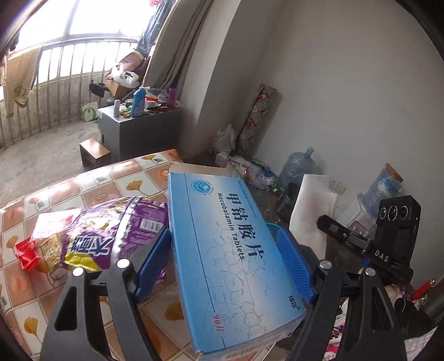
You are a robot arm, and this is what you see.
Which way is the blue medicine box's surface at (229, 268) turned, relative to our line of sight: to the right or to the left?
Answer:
To the right.
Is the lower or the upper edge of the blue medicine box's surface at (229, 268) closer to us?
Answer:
The lower edge.
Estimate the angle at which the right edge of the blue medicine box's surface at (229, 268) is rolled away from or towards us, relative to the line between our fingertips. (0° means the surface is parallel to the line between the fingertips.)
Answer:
Away from us by 11 deg.
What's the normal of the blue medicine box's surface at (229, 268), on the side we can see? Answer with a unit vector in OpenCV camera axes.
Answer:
[0.21, -0.79, -0.57]
